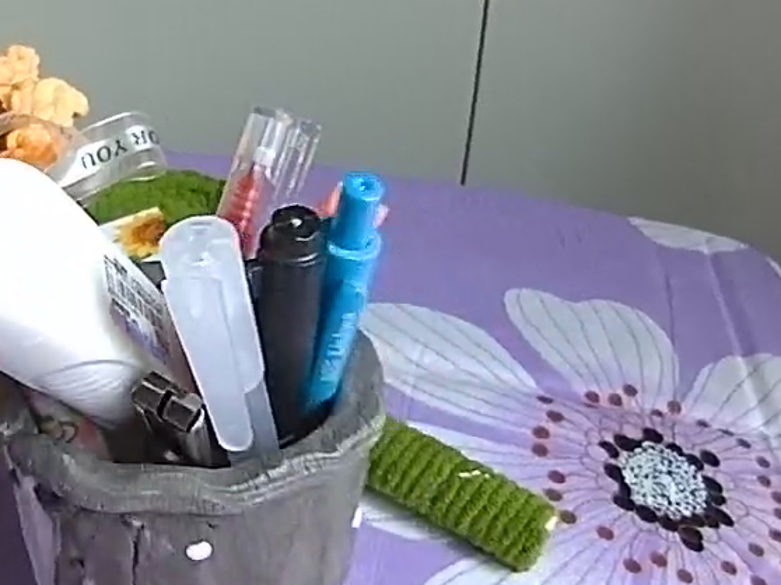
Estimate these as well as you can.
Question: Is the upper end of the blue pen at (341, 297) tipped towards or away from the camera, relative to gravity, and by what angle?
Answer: Towards by 2°.

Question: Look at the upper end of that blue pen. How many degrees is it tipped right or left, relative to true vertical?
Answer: Right by 4°.

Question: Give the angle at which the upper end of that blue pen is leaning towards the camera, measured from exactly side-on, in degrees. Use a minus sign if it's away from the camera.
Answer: 34

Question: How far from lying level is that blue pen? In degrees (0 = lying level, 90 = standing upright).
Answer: 86°.

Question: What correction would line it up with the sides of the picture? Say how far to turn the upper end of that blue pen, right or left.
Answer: Turn it left by 11°.

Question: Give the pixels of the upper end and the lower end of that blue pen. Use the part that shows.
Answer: (364, 172) and (317, 423)

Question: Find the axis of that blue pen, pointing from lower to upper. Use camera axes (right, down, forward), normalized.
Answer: x=0.19, y=-0.82, z=-0.53

